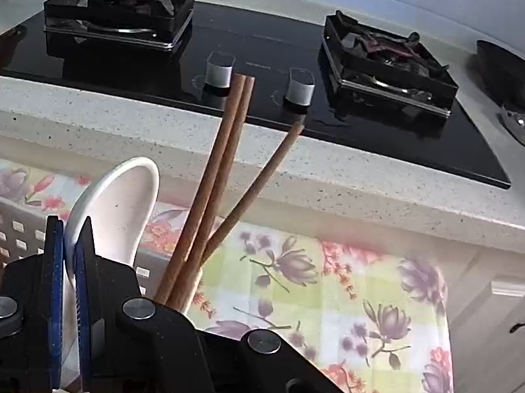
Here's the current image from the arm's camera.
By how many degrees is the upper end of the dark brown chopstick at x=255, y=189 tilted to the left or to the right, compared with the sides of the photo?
right by 36°
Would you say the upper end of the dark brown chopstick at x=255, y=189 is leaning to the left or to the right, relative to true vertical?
right
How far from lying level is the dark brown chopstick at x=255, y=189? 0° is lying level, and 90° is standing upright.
54°
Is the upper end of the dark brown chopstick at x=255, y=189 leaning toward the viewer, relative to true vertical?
no
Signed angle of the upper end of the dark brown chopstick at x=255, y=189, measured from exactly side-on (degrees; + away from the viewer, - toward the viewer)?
-6
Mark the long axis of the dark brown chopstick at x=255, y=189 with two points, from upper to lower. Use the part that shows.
x=302, y=118 and x=203, y=256
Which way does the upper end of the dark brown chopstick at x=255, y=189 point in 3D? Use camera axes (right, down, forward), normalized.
(0.60, -0.79, -0.11)
